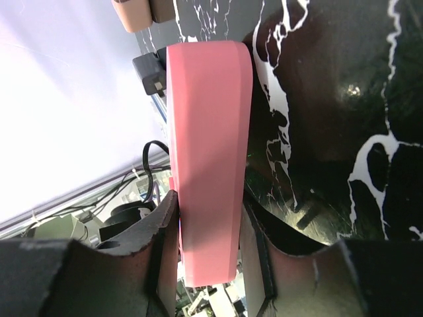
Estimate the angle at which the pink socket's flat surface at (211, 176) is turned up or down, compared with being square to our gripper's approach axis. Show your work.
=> Normal (right, down, forward): (0.12, 0.51, -0.85)
Fingers: (0.00, -0.76, 0.65)
Result: 18 degrees up
